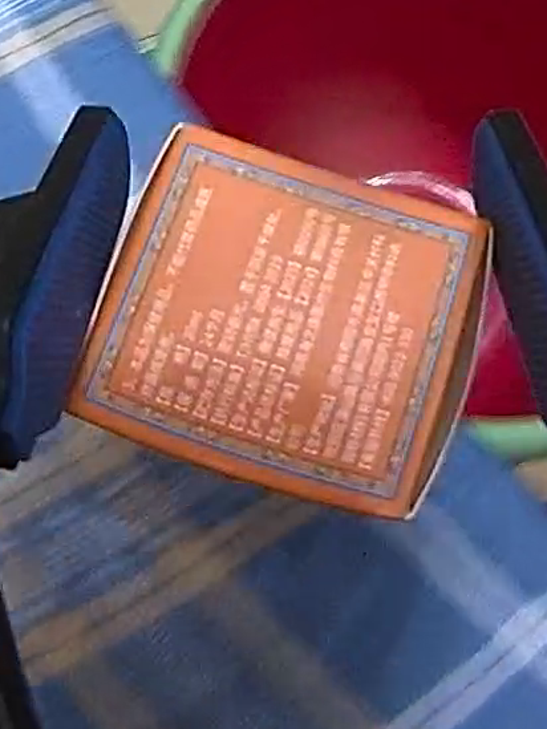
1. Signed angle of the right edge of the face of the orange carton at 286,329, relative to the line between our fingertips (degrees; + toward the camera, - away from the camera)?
-3
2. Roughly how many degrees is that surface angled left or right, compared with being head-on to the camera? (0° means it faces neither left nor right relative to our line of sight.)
3 degrees right
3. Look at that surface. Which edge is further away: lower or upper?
the upper edge
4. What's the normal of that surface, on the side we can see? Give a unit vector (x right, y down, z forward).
(0.03, -0.13, -0.99)
